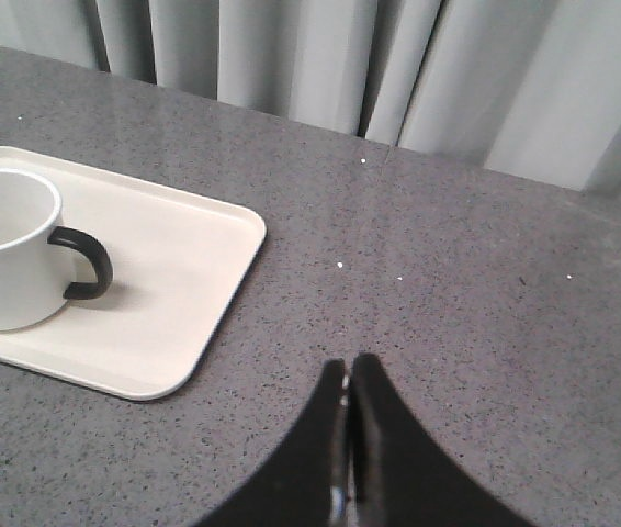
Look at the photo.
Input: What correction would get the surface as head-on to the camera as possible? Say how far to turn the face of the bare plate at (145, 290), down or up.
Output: Turn it down by 43°.
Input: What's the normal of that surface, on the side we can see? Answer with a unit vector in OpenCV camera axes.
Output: x=0.10, y=-0.71, z=-0.69
